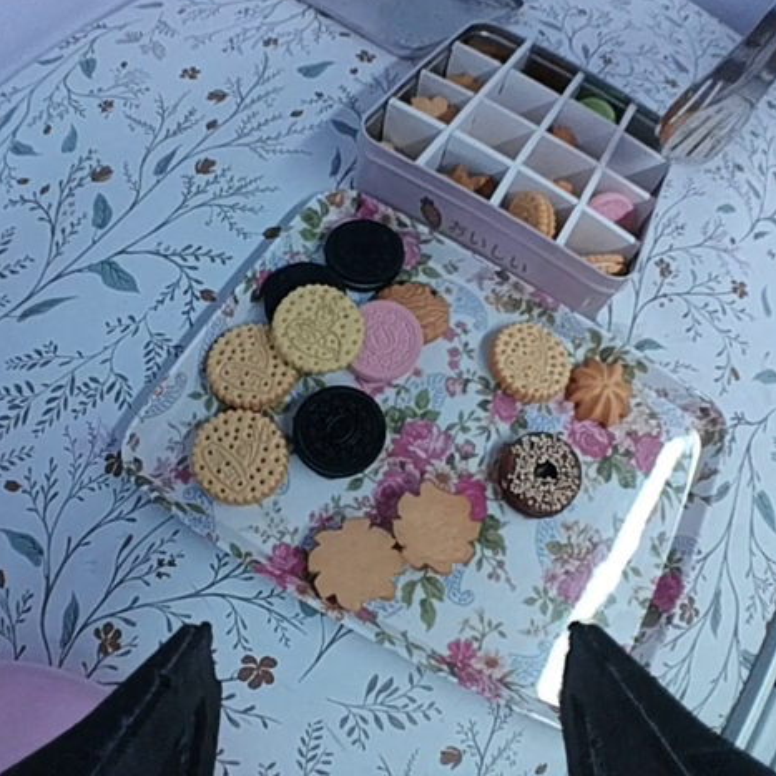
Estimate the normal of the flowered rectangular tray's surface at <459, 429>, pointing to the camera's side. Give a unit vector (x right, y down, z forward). x=0.14, y=-0.35, z=-0.93
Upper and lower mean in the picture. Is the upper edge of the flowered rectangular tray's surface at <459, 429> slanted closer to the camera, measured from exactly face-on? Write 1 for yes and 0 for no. 0
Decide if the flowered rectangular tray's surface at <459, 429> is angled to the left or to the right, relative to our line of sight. Right.
